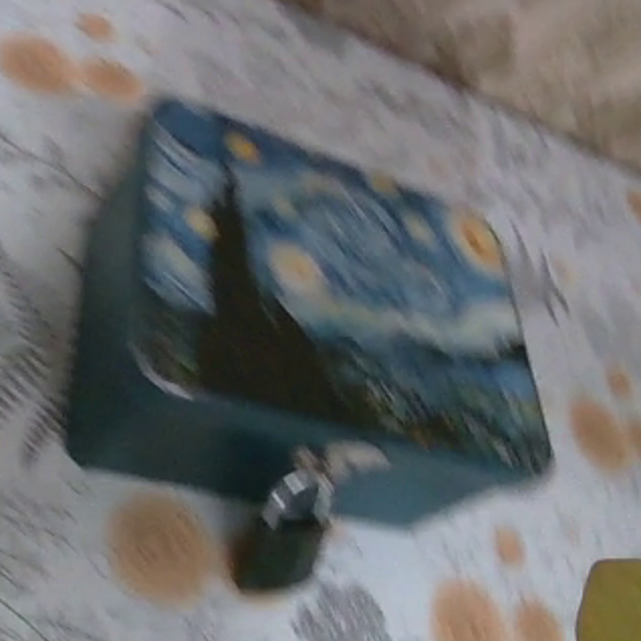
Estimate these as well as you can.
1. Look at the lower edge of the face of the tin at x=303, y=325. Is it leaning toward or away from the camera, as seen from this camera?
Toward.
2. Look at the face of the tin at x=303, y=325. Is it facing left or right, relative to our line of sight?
Right.
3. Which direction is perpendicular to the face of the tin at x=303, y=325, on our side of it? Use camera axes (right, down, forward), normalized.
[0.57, -0.48, -0.67]
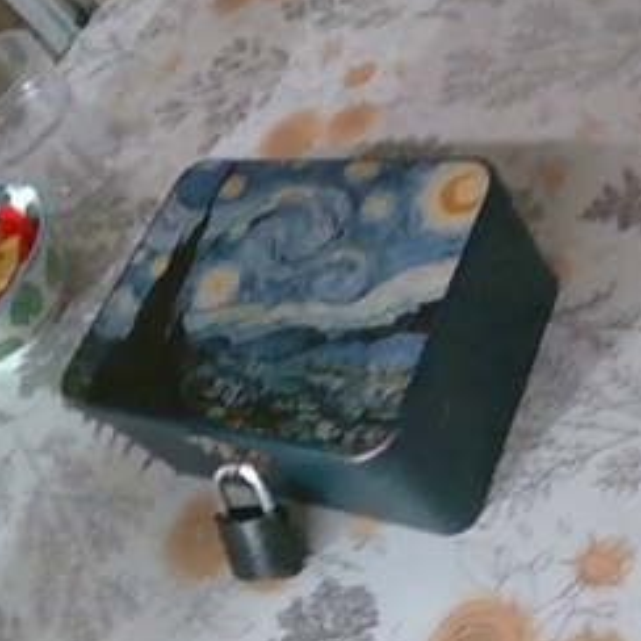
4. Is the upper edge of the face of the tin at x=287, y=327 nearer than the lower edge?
Nope.
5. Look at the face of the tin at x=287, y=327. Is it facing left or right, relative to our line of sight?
Left.
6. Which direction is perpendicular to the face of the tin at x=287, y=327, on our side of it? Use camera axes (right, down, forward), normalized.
[-0.51, -0.52, -0.69]
